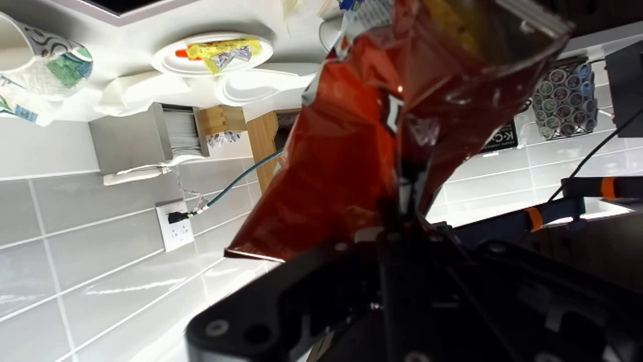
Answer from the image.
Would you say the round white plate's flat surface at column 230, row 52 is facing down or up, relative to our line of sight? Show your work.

Normal (right, down, forward): (0.23, 0.97, 0.01)
Result: Down

